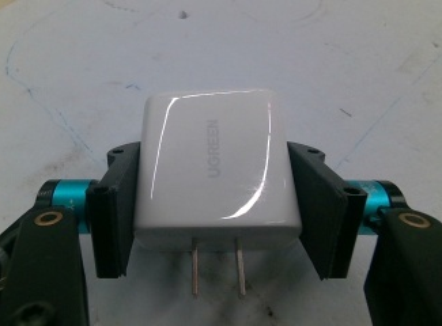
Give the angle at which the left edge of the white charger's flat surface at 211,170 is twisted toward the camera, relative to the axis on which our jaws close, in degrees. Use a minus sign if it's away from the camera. -2
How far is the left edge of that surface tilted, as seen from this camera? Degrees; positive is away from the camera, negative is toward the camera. -2
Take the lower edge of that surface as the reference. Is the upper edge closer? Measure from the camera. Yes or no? No.
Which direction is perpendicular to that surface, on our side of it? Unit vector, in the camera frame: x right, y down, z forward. (0.06, -0.47, -0.88)
